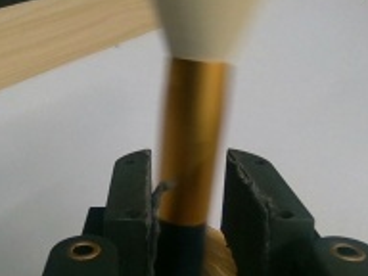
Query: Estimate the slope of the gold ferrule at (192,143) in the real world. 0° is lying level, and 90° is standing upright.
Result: 55°
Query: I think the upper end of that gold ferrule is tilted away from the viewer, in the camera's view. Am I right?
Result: No
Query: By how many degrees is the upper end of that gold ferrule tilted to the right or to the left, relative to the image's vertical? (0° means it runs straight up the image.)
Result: 7° right
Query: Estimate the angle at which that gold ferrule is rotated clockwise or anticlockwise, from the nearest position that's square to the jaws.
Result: 5° clockwise
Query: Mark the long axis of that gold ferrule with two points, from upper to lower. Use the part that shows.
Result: (201,60) and (182,225)
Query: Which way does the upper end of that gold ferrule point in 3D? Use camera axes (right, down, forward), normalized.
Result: x=0.10, y=-0.96, z=-0.25
